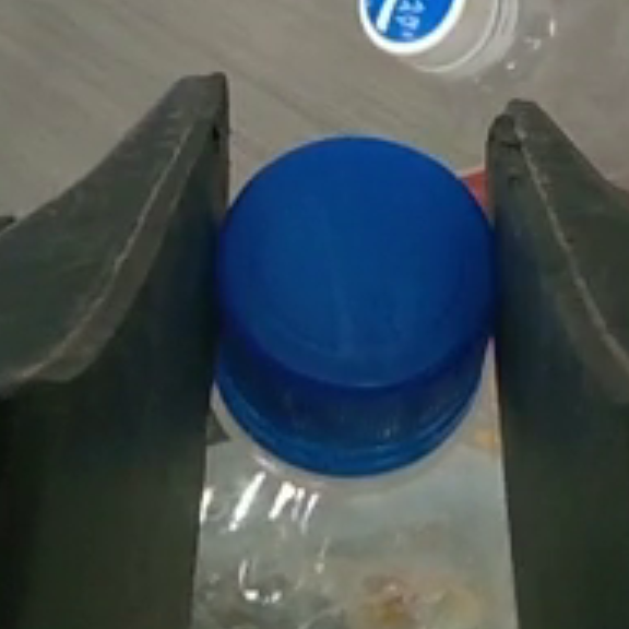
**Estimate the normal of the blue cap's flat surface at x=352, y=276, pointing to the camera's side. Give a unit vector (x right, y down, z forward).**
x=0.02, y=-0.33, z=-0.94

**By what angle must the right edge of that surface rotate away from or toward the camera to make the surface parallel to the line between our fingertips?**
turn it 3° toward the camera

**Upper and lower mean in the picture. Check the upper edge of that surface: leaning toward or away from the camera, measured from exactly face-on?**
away from the camera

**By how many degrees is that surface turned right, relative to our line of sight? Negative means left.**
3

